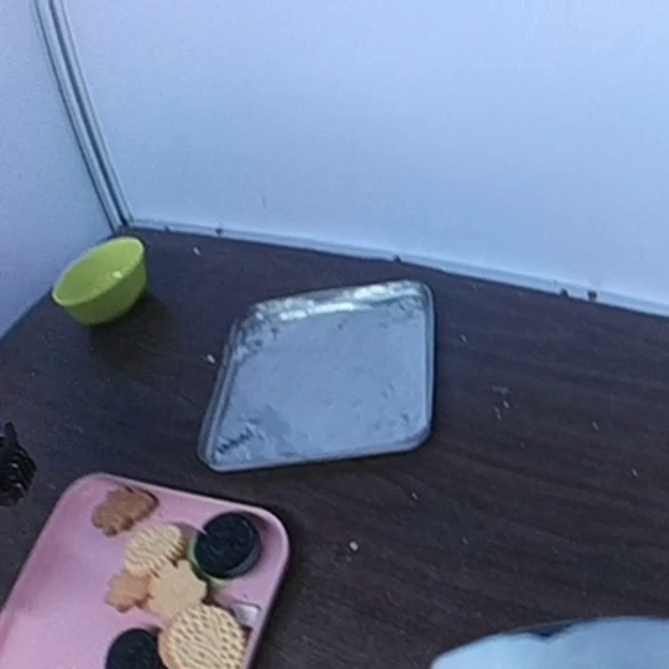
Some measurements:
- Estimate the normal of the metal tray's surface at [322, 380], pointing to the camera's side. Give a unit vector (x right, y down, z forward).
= [-0.23, -0.75, -0.62]
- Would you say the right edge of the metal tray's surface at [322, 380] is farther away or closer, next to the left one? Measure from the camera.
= closer
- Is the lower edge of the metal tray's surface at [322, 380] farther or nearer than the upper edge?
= nearer
